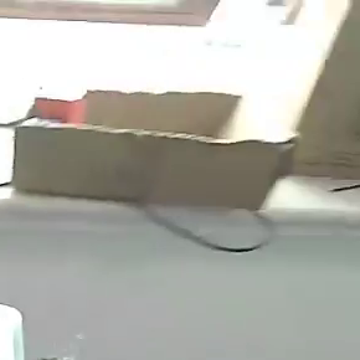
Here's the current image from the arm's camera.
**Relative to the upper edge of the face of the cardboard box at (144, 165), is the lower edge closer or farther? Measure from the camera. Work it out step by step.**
Normal (right, down, forward): [0.07, 0.55, -0.83]
Result: farther

